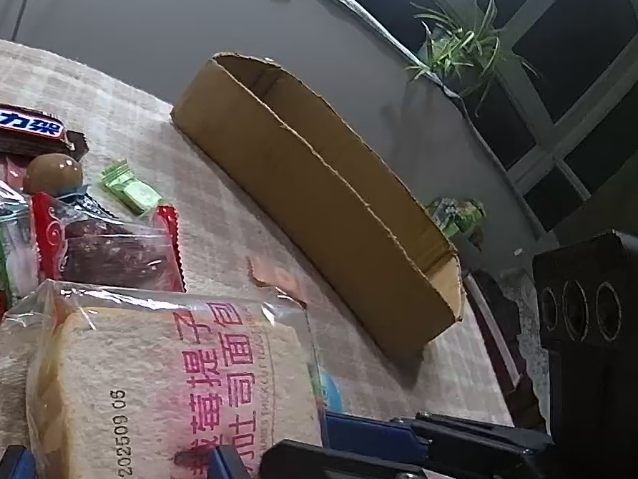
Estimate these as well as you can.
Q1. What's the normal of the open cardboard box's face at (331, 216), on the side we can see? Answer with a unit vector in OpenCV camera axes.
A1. [-0.36, 0.39, -0.85]

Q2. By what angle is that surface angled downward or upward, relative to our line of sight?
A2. 22 degrees downward

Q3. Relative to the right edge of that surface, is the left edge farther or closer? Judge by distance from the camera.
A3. Farther

